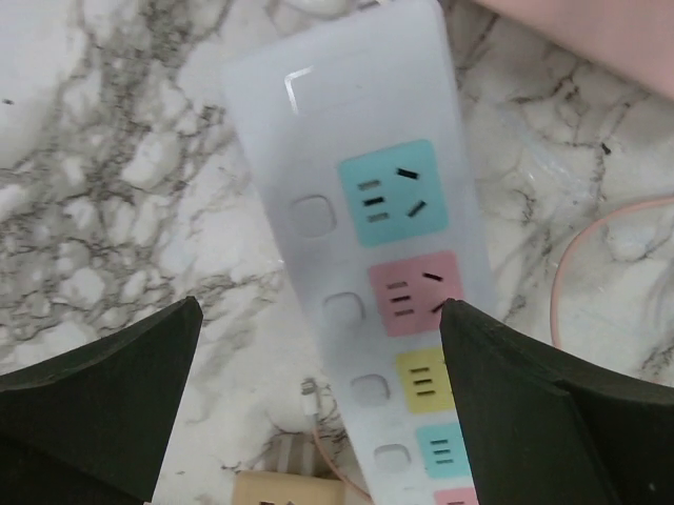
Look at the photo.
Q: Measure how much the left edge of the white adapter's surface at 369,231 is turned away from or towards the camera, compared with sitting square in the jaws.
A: 8 degrees away.
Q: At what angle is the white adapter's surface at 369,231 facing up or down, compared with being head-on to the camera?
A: 19 degrees down.
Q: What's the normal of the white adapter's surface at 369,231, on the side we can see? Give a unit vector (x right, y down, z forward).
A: [-0.14, 0.37, -0.92]
